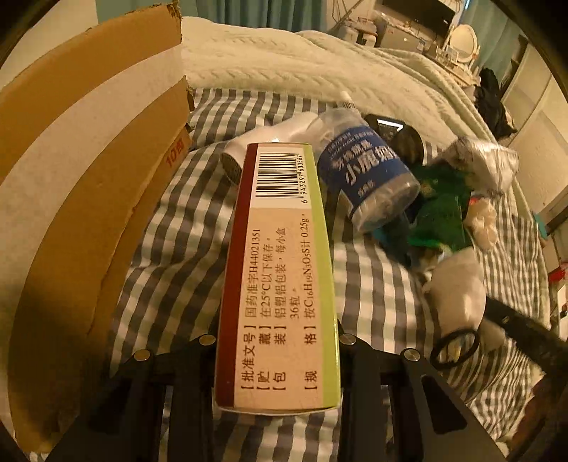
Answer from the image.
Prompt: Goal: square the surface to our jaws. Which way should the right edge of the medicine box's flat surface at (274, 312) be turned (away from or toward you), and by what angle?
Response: turn it away from me by 1°

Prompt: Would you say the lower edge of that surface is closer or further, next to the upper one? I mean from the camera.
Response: closer

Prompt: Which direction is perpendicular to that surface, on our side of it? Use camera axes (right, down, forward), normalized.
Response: (0.03, -0.56, -0.83)

